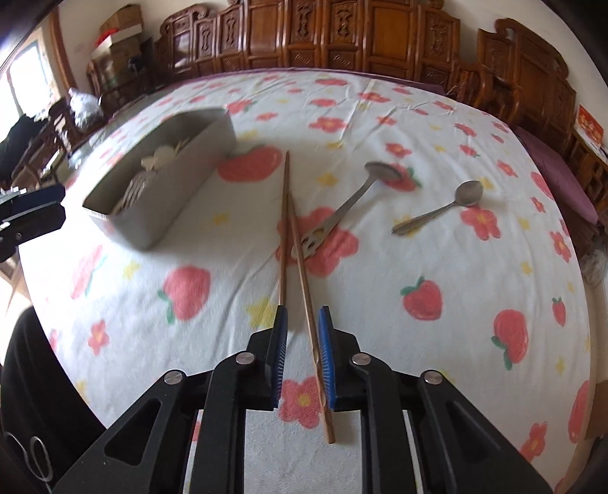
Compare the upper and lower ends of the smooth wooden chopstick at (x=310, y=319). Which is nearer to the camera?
lower
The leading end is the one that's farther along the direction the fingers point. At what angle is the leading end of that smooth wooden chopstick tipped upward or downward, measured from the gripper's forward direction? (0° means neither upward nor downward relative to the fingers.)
43 degrees up
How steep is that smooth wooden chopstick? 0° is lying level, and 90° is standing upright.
1 degree
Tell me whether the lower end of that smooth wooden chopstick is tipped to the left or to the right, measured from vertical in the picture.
right
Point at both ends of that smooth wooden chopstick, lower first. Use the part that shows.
(x=331, y=443) and (x=289, y=193)
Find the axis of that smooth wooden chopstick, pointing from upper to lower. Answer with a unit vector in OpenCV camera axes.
(0.15, 0.82, -0.56)
